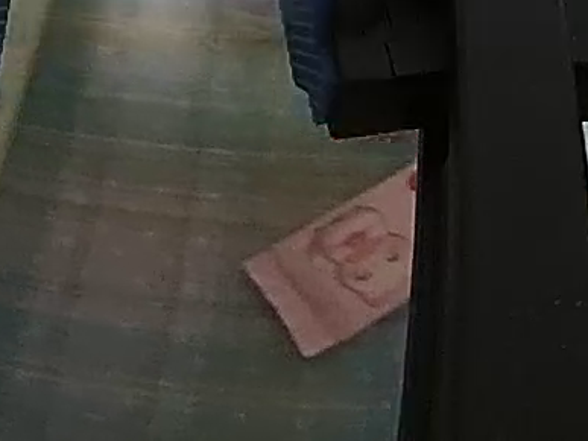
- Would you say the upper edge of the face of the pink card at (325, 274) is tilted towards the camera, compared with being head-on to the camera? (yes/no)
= No.
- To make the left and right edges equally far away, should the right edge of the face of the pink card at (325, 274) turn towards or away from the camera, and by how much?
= Turn it away from the camera by 3°.
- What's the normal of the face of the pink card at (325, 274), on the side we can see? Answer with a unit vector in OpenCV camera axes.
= [-0.08, -0.25, -0.96]
